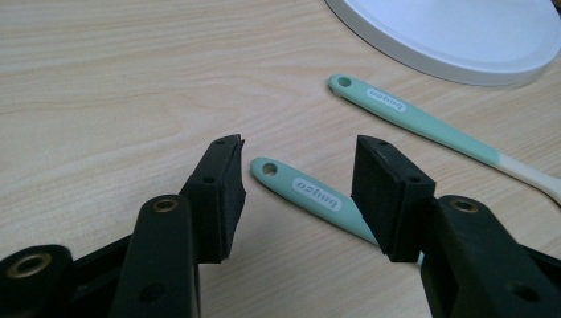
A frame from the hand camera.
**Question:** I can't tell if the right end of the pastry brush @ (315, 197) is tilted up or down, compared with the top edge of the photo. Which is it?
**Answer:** down

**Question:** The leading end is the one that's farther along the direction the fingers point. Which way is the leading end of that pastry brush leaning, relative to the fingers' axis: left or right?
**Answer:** left

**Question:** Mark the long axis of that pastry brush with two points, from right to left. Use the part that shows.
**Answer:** (383, 237) and (252, 160)

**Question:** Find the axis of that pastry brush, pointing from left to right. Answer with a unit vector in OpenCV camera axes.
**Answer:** x=0.86, y=0.50, z=-0.12

